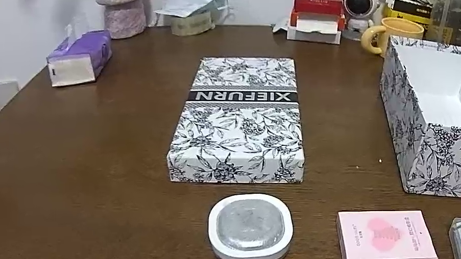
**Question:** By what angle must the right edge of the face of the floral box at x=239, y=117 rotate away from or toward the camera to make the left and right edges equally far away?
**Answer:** turn it away from the camera by 2°

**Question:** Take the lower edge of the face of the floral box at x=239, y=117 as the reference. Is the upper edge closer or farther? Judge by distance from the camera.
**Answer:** farther

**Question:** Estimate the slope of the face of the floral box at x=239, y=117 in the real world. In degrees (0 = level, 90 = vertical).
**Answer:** 0°

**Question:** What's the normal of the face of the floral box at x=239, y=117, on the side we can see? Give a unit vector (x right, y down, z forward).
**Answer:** x=-0.04, y=-0.83, z=-0.56

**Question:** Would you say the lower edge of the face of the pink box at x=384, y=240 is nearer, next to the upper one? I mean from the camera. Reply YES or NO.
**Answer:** YES

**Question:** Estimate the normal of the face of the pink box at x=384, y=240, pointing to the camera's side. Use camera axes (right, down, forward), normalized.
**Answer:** x=-0.05, y=-0.82, z=-0.57

